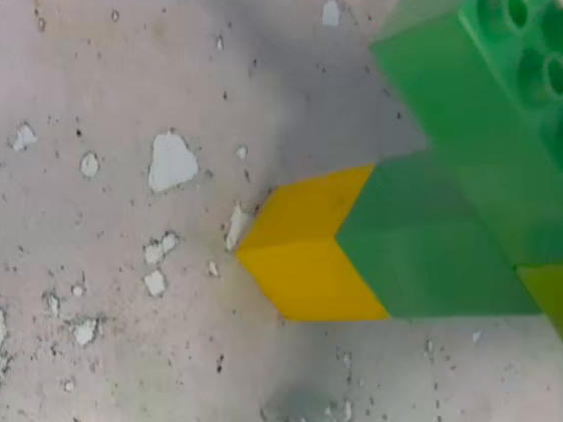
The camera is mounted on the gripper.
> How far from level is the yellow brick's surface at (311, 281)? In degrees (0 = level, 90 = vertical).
88 degrees
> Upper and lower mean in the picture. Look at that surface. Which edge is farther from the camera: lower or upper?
lower
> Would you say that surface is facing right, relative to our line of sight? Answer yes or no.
no
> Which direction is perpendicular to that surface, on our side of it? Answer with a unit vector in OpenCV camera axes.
(-0.40, 0.67, -0.62)
